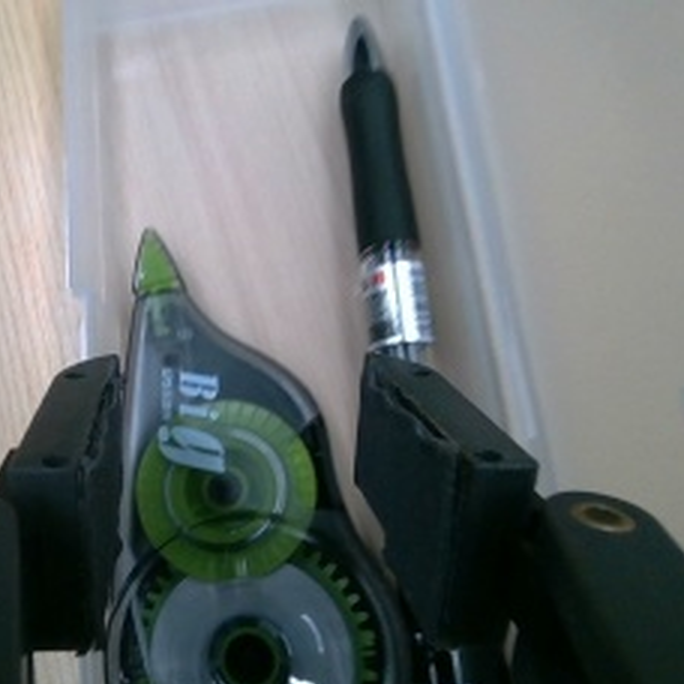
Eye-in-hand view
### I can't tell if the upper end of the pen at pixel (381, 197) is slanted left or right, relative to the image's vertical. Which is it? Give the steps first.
Ends: upper (356, 20); lower (404, 360)
Result: Left

